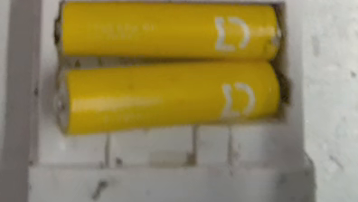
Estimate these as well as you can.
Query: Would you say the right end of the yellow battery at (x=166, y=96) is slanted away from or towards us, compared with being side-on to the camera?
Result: Away from us
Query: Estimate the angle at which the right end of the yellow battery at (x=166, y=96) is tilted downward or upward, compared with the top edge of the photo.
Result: 4 degrees upward
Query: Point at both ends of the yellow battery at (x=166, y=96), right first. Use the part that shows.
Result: (x=280, y=89) and (x=56, y=103)
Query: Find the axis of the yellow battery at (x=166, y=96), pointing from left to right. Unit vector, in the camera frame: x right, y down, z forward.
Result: (0.95, -0.08, 0.31)
